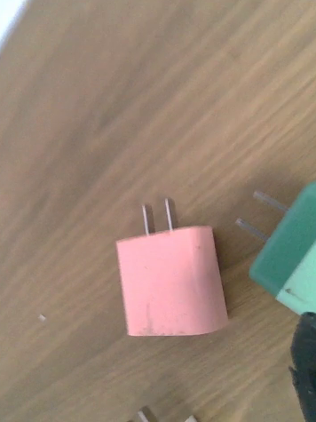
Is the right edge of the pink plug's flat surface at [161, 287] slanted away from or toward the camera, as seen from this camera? toward
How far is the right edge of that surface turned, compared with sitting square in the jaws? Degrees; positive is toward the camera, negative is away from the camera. 34
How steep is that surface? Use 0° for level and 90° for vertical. 1°
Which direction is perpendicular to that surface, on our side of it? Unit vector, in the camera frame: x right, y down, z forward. x=-0.51, y=-0.05, z=-0.86
